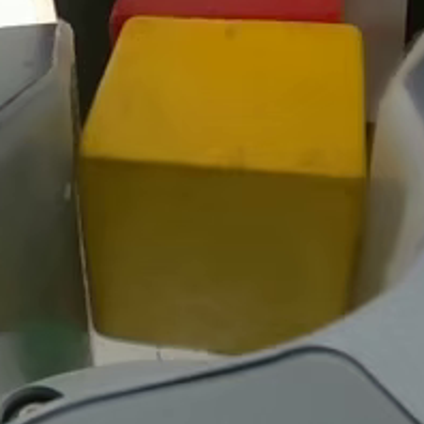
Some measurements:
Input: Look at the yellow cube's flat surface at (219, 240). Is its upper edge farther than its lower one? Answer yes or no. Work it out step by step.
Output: Normal (right, down, forward): (-0.15, 0.62, -0.77)
Result: no
